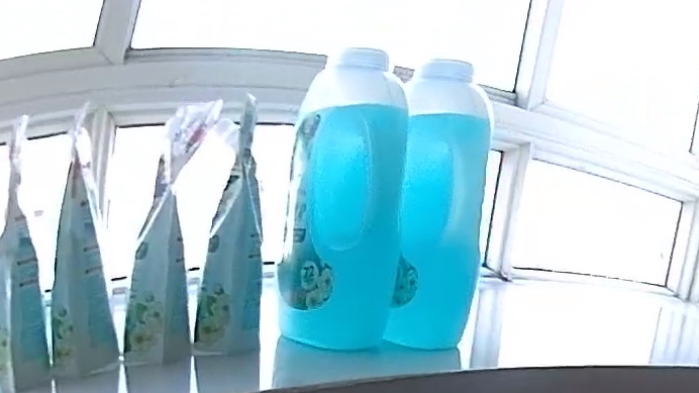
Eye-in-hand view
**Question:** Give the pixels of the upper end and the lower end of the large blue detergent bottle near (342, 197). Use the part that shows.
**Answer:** (365, 47) and (331, 350)

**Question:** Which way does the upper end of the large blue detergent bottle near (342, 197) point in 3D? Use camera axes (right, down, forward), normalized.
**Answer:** (0.06, -0.99, 0.13)

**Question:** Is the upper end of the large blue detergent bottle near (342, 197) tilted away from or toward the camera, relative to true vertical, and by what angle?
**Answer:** away from the camera by 4°

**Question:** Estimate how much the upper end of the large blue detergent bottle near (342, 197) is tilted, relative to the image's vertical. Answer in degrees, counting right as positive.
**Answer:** 6

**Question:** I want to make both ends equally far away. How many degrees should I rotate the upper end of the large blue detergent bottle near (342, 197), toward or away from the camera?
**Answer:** turn it toward the camera by 8°

